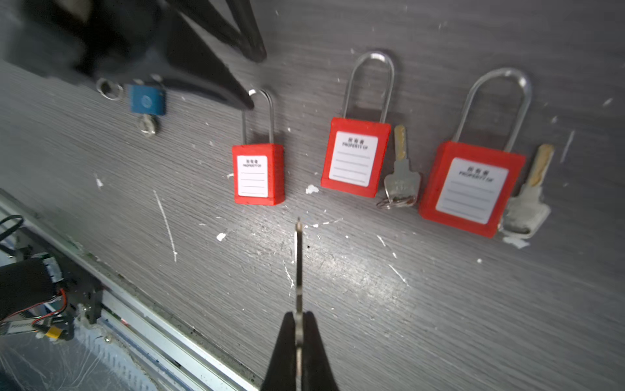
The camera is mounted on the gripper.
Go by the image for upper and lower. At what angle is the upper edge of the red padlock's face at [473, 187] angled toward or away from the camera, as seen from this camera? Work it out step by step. Normal (right, down, forward): x=-0.30, y=0.13, z=-0.94
Result: Toward by 6 deg.
